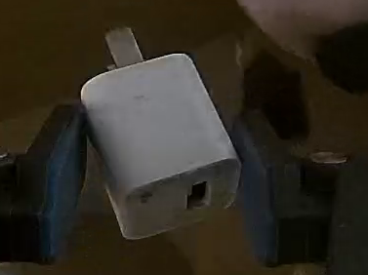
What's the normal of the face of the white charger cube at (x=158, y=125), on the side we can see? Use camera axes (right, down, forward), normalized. [-0.07, -0.47, -0.88]
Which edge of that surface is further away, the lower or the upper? the upper edge
